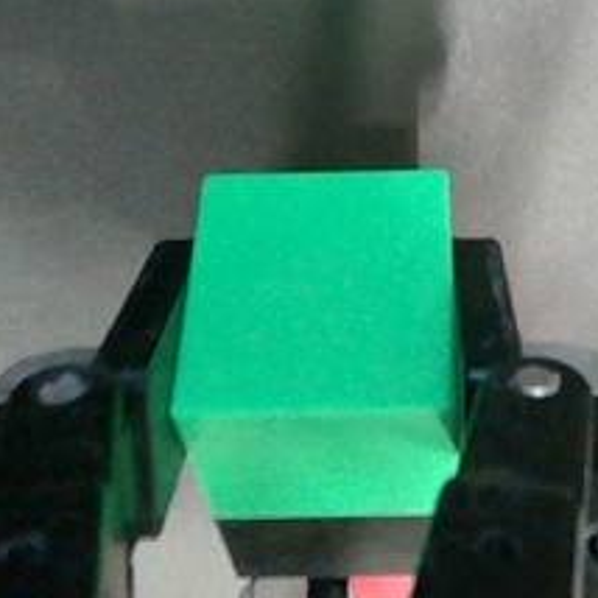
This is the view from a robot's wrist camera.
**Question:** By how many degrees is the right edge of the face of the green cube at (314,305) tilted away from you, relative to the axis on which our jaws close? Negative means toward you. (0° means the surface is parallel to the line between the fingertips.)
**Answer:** 1

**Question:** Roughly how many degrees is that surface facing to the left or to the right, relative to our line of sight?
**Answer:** to the left by 4°

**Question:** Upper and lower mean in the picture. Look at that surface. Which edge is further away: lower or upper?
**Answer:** the upper edge

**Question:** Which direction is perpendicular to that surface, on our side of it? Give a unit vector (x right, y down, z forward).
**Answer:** x=-0.07, y=-0.47, z=-0.88

